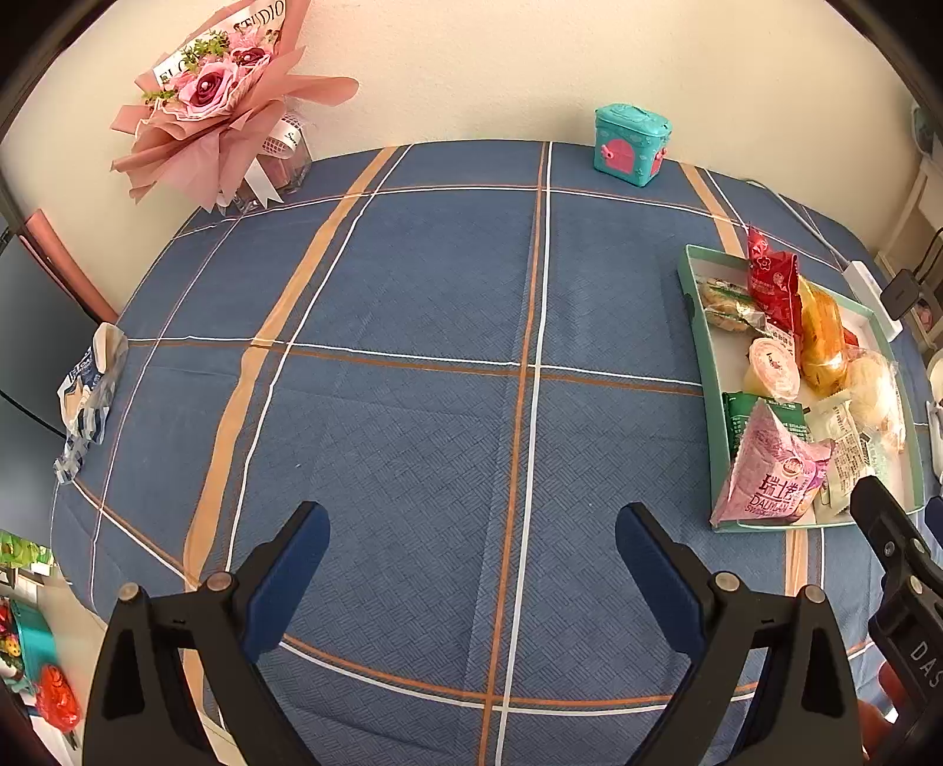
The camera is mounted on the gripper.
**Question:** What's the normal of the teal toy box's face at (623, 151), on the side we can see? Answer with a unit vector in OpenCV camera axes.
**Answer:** x=-0.62, y=0.73, z=-0.28

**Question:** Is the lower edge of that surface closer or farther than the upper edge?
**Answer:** farther

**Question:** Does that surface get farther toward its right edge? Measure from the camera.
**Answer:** no

